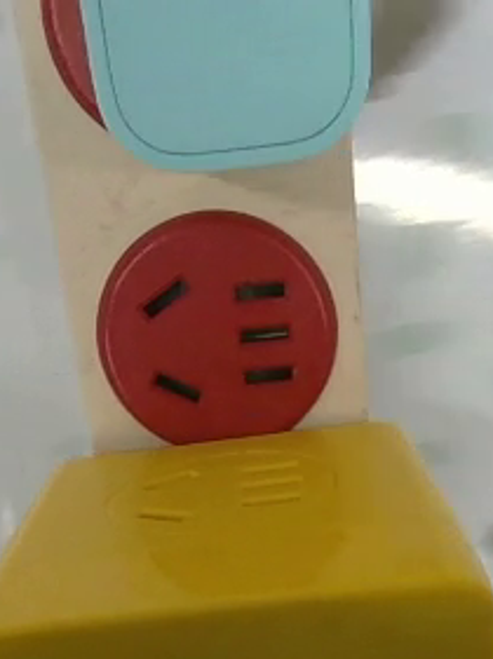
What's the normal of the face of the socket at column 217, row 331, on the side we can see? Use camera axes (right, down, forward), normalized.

(-0.01, 0.15, -0.99)

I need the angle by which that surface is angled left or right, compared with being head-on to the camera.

Left by 3 deg.

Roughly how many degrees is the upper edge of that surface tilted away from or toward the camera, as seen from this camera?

Toward the camera by 9 deg.

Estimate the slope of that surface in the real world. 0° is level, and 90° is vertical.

5 deg.

